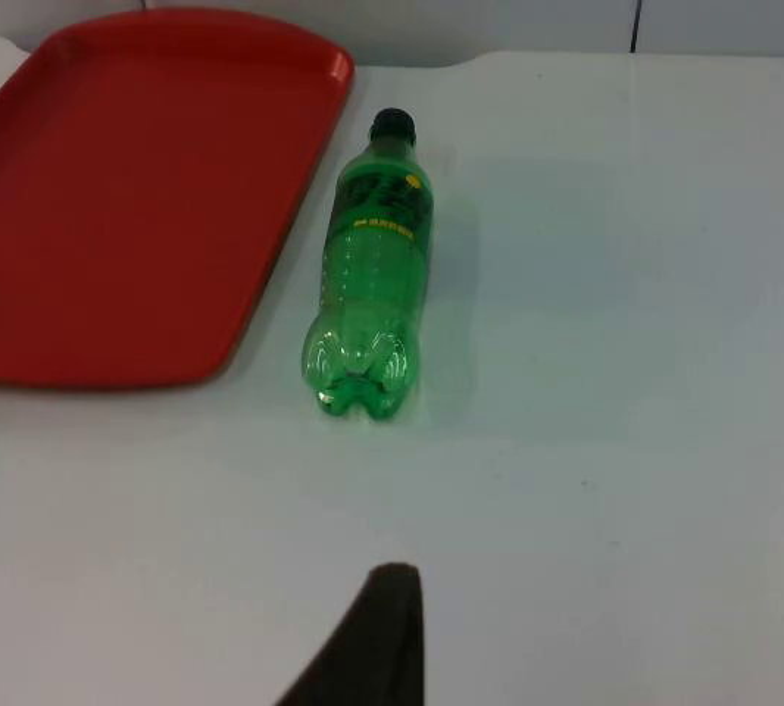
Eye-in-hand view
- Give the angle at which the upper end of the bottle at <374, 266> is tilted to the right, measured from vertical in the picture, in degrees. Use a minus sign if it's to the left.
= 9
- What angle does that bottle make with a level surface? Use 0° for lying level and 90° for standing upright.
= 6°.
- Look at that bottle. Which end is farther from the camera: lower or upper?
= Upper.
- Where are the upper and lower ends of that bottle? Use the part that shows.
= <398, 109> and <351, 416>
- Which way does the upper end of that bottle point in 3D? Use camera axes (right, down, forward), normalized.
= [0.11, -0.82, 0.57]
